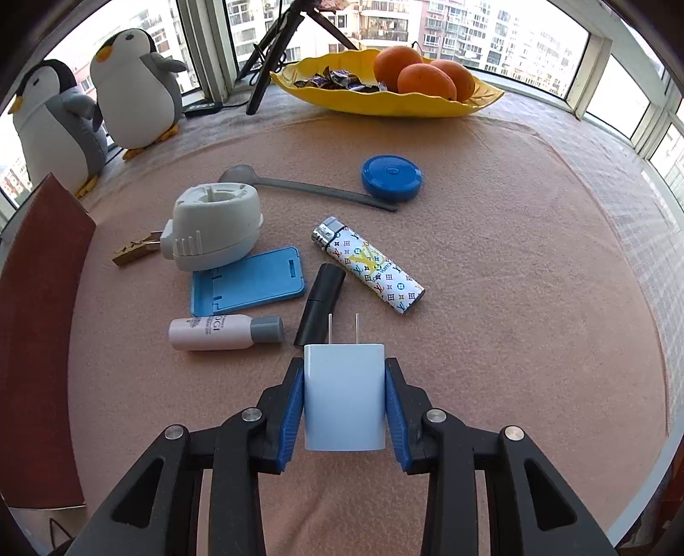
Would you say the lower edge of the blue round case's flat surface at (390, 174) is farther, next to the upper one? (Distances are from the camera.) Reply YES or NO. NO
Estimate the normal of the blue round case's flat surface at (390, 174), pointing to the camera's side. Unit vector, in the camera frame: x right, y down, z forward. [-0.02, -0.45, -0.89]
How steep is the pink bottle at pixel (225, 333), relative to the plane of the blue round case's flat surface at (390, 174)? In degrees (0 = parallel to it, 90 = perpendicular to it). 6 degrees
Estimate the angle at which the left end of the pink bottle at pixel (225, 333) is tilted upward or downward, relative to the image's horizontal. down by 3 degrees
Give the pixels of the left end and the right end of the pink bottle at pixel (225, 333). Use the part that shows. (168, 336) and (283, 329)
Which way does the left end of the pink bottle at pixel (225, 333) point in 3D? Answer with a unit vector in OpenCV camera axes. [-0.99, 0.07, -0.13]
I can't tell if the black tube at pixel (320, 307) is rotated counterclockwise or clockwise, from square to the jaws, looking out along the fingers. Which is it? CW
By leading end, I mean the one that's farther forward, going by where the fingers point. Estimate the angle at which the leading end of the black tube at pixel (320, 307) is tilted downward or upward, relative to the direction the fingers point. up by 54 degrees
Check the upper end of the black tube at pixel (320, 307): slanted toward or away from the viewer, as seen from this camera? away
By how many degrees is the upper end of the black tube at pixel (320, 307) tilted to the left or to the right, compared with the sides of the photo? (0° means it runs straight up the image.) right by 20 degrees
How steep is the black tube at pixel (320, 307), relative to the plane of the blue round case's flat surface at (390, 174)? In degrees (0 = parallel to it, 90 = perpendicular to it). 1 degree
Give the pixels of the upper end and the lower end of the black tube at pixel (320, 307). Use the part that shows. (335, 264) and (304, 350)
